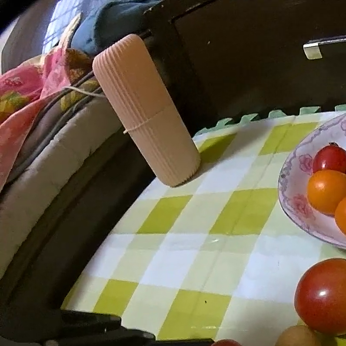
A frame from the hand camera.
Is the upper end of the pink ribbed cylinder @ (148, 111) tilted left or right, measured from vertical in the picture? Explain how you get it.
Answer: Ends: upper (112, 44); lower (188, 179)
Result: Left
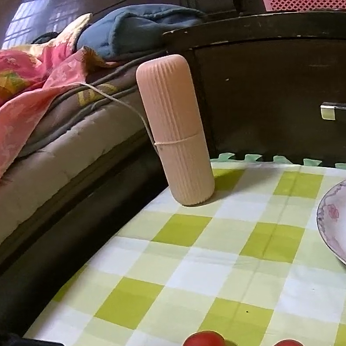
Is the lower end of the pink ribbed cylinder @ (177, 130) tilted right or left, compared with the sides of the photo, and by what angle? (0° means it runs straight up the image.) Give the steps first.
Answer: Ends: lower (197, 204); upper (158, 58)
Result: Right by 15 degrees
